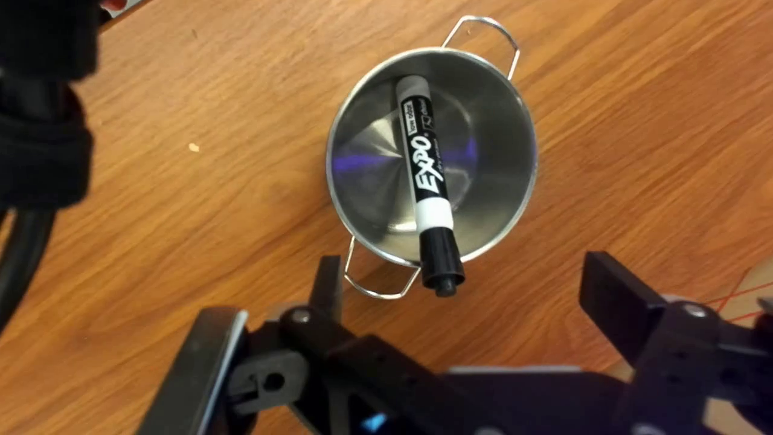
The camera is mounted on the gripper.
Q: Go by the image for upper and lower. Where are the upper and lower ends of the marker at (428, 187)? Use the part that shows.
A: (408, 76) and (448, 296)
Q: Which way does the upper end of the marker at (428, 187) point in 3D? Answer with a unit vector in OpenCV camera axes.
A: x=-0.11, y=-0.87, z=0.49
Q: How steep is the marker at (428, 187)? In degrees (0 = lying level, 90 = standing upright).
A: 39°
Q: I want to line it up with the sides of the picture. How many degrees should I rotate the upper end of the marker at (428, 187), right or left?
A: Turn it 10° right
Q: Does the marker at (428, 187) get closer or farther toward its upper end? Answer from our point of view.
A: Farther
